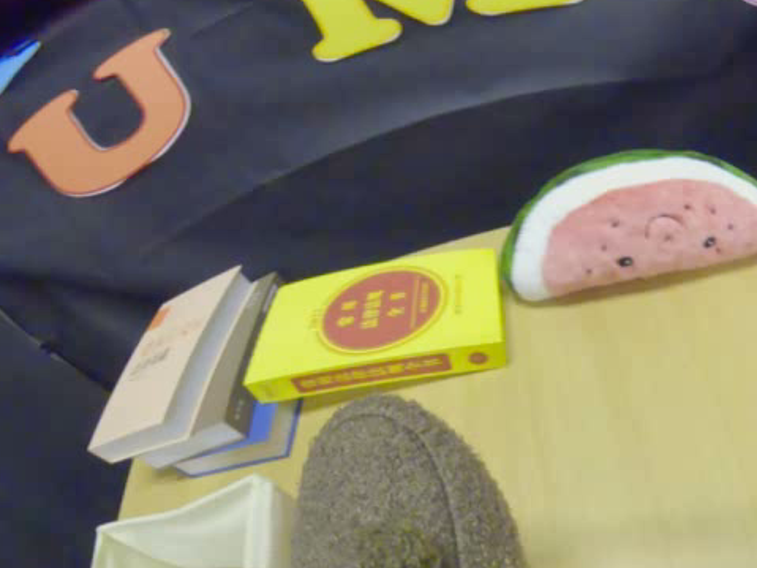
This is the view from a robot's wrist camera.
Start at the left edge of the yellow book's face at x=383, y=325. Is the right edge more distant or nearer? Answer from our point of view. Nearer.
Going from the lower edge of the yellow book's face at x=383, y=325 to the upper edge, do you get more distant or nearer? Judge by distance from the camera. More distant.
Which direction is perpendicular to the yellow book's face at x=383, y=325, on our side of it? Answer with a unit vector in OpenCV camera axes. [-0.32, -0.76, -0.57]
